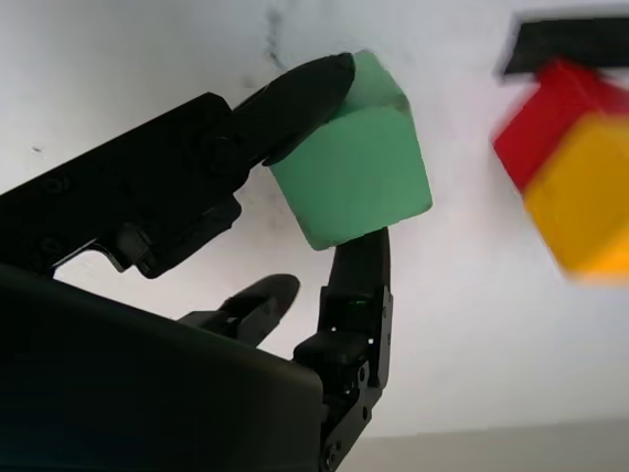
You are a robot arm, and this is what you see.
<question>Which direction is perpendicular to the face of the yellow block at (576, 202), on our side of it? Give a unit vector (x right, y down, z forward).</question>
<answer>(-0.97, -0.06, -0.21)</answer>
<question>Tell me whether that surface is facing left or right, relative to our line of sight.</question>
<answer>left</answer>
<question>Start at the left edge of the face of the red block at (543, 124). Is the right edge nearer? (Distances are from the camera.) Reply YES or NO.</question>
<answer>YES</answer>
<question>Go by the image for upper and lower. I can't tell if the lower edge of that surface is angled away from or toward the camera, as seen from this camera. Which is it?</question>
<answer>toward</answer>
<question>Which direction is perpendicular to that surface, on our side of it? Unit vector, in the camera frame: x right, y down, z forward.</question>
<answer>(-0.95, -0.22, -0.21)</answer>
